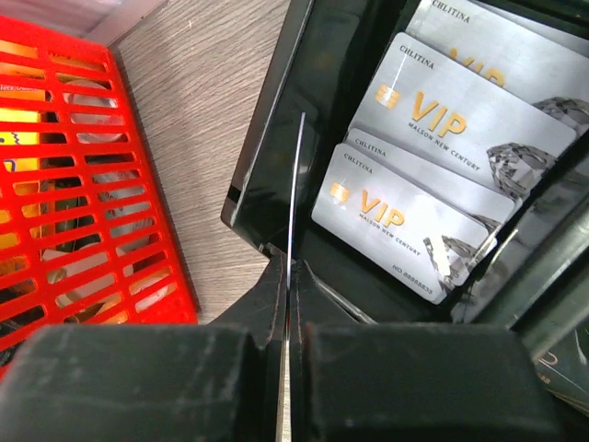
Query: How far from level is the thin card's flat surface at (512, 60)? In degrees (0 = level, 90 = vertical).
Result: 1°.
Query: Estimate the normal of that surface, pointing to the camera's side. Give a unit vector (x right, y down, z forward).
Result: [-0.53, 0.25, -0.81]
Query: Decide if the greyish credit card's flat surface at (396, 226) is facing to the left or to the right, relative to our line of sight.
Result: Left.
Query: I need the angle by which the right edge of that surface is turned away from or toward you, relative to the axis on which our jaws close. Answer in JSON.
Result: {"direction": "toward", "degrees": 32}
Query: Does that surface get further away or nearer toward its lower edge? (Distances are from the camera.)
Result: Further away.
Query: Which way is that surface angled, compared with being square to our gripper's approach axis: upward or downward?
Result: Up.
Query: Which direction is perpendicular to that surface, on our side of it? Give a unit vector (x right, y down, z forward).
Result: [-0.53, 0.29, -0.80]
